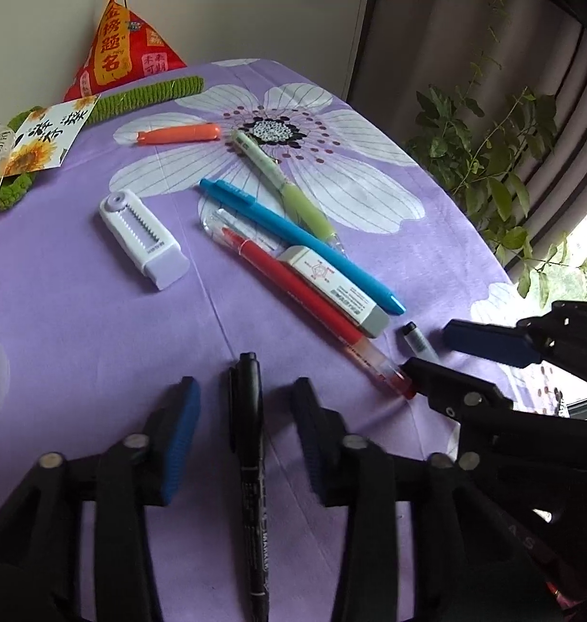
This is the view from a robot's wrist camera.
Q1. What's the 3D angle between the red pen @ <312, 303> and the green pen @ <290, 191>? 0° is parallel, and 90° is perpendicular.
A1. 17 degrees.

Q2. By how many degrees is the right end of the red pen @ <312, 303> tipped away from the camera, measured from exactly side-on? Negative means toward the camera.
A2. -9

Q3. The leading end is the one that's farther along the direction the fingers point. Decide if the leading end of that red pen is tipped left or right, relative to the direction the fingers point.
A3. Left.

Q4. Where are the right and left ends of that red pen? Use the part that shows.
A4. <413, 396> and <206, 214>

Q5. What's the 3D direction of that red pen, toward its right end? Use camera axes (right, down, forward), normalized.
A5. [0.74, 0.66, -0.15]

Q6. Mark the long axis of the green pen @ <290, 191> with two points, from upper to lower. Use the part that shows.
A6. <232, 131> and <342, 256>

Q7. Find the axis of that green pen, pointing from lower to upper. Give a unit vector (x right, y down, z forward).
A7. [-0.51, -0.82, 0.26]

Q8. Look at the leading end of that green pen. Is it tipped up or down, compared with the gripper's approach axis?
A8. Up.

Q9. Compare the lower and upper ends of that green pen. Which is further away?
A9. The upper end.

